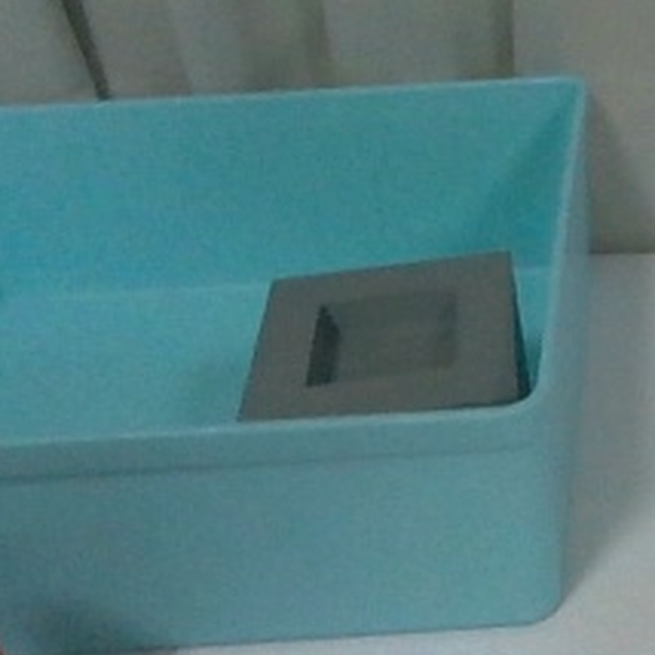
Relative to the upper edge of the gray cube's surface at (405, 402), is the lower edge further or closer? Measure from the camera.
closer

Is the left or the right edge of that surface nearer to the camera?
right

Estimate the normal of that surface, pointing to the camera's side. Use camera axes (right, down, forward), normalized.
[-0.19, -0.81, -0.55]

